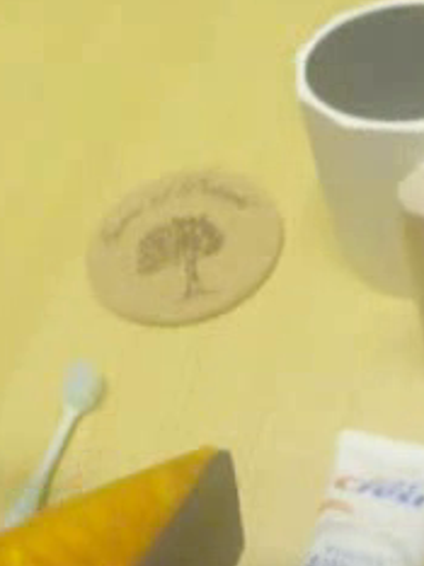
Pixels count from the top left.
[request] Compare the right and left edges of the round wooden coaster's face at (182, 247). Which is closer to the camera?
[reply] The right edge
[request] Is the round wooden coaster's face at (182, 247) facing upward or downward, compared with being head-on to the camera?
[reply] Upward
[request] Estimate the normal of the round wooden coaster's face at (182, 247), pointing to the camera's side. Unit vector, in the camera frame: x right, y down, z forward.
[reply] x=-0.28, y=-0.53, z=-0.80
